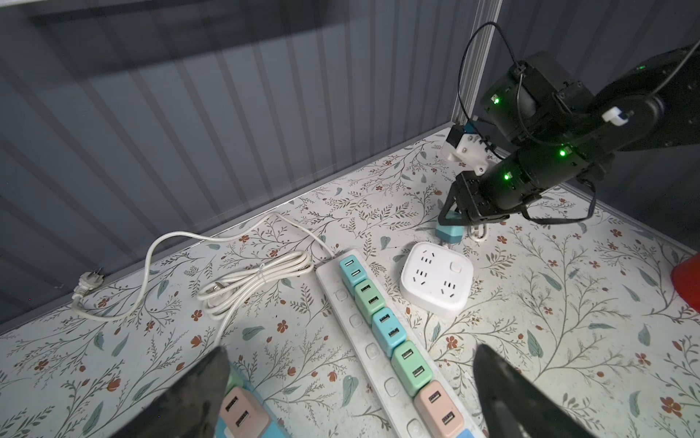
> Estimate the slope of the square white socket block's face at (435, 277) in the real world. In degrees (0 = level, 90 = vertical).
3°
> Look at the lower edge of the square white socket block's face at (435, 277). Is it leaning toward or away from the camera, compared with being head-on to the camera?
Toward
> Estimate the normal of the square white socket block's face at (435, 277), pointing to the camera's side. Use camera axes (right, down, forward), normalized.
[-0.09, -0.64, -0.76]
